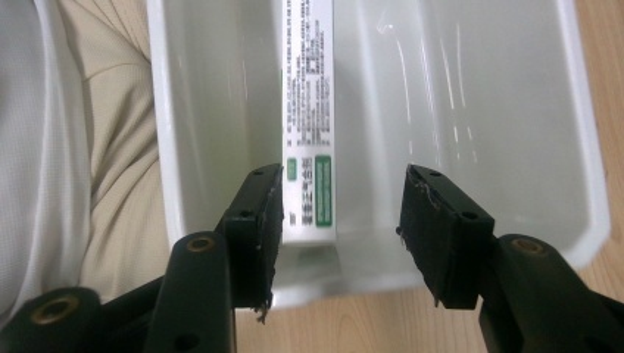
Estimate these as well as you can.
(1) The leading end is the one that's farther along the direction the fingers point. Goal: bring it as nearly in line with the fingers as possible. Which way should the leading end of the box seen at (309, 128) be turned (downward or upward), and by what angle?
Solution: turn it down by 68 degrees
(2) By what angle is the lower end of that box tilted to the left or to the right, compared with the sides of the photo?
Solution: right by 2 degrees
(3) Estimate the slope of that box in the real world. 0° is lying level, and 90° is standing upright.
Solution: 1 degree
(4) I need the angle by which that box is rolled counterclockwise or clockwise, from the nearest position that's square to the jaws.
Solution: CCW by 2 degrees
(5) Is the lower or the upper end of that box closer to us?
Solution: lower
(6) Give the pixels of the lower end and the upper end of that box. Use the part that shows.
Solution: (312, 243) and (305, 0)
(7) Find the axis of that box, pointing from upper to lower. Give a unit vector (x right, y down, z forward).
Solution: x=0.03, y=1.00, z=-0.08
